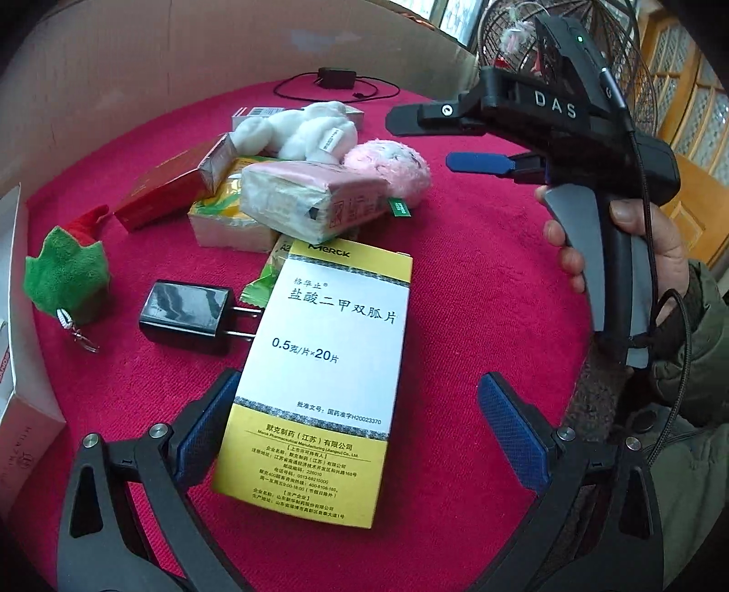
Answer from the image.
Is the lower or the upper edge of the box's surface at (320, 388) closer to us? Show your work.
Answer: Normal (right, down, forward): [0.18, -0.51, -0.84]
Result: lower
